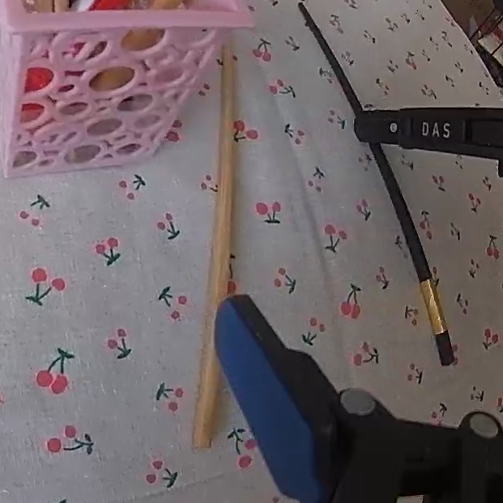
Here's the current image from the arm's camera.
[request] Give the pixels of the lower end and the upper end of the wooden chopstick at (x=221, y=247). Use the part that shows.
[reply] (x=195, y=448) and (x=225, y=43)
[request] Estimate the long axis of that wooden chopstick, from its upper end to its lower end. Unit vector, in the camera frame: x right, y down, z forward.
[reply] (-0.04, 0.94, -0.35)
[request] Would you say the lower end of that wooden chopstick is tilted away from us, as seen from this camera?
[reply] No.
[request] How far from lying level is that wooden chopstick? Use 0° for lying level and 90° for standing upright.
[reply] 0 degrees.
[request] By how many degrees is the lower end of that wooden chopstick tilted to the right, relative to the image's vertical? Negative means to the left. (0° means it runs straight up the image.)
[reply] -4
